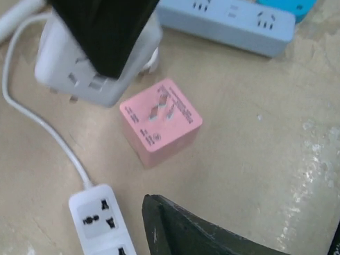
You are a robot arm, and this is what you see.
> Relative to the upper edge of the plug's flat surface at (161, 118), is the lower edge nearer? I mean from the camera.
Yep
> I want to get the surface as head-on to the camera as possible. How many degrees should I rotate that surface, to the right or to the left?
Turn it 4° left
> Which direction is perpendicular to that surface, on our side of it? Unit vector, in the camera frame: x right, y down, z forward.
x=0.09, y=-0.39, z=-0.92
